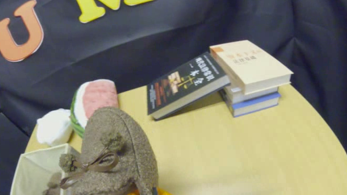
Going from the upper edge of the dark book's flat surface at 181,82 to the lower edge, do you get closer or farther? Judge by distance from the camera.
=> closer
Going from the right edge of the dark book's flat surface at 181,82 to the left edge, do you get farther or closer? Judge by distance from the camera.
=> farther
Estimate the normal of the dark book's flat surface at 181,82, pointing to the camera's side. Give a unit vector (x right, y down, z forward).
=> (-0.53, -0.58, -0.62)
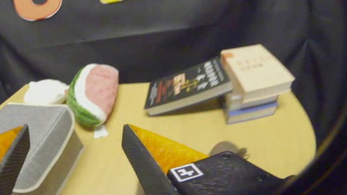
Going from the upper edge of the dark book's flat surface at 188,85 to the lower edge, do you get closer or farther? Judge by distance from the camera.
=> closer
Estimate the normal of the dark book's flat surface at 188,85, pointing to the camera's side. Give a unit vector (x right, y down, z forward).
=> (-0.38, -0.70, -0.61)
